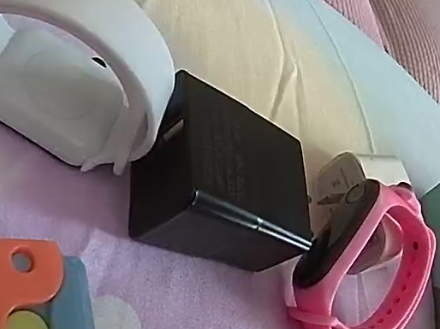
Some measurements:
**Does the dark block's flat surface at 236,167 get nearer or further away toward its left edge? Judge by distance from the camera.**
nearer

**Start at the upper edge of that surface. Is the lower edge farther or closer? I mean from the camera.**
closer

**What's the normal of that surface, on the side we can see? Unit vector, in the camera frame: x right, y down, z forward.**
(0.68, -0.40, -0.62)

